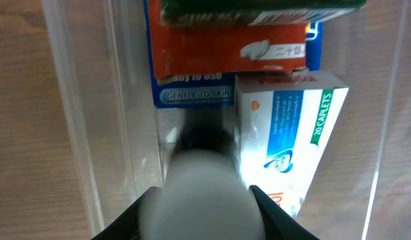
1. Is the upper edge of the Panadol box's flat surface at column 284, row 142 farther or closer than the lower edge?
closer
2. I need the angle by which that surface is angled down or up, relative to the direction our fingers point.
down by 6 degrees
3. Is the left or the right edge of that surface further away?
the right edge
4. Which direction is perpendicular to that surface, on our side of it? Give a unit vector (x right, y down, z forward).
(0.07, 0.53, -0.85)
